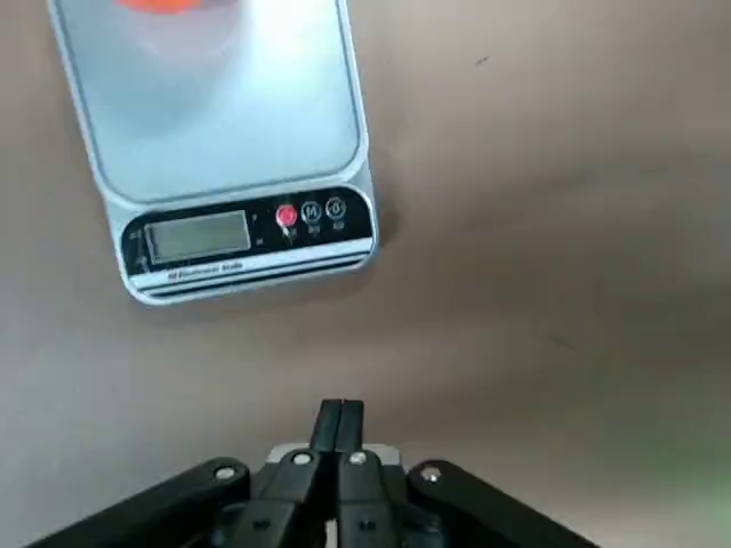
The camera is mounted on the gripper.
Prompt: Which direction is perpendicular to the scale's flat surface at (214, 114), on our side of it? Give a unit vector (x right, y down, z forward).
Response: [0.18, 0.11, -0.98]

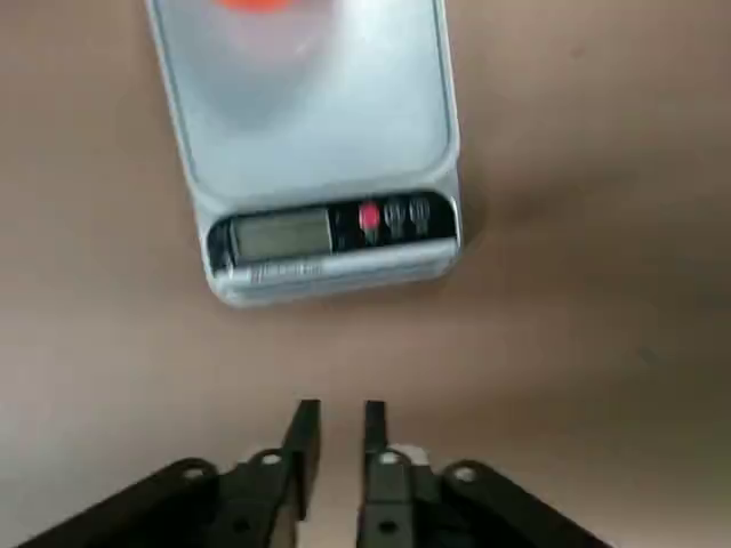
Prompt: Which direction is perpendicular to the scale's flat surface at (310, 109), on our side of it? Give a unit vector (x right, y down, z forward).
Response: [0.09, 0.16, -0.98]

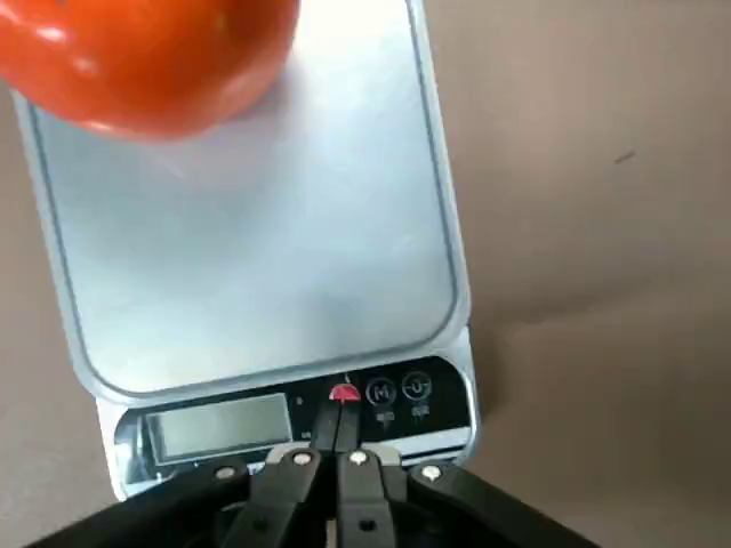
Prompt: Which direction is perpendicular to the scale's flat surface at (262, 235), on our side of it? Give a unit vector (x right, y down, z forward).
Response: [0.06, 0.03, -1.00]

